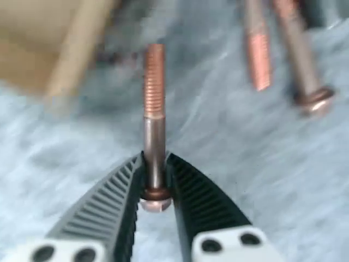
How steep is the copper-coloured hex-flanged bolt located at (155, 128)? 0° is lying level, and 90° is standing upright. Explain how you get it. Ends: upper (154, 43); lower (155, 211)
Axis, lower to upper (right, down, forward): (0.00, -1.00, -0.06)
Up: (-0.02, 0.44, -0.90)
Result: 22°
